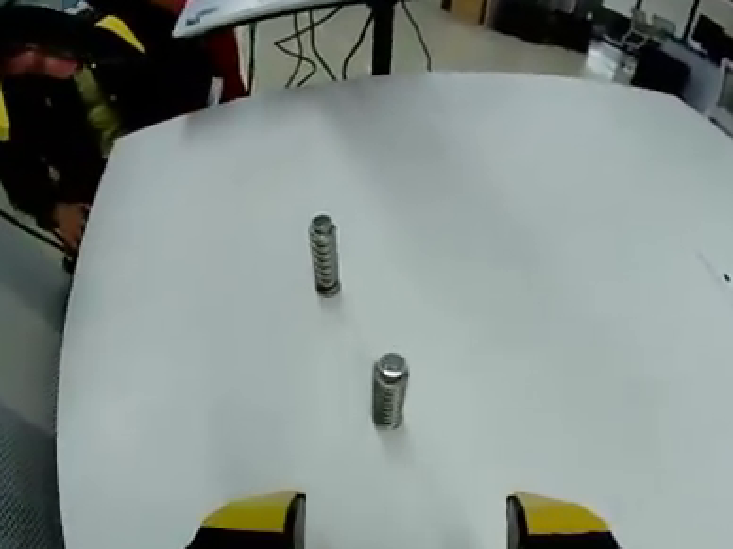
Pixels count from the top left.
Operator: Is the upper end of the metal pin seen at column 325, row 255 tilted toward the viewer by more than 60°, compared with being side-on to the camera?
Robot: No.
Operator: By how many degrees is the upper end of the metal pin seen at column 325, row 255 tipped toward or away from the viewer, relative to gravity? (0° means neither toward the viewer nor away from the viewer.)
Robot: 0°.
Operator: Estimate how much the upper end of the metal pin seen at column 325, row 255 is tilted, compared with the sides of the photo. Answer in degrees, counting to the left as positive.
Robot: 5
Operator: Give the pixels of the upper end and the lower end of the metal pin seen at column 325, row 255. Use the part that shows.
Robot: column 321, row 215 and column 329, row 295
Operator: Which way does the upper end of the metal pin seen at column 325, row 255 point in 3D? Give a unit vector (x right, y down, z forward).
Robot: [0.01, -0.68, -0.73]
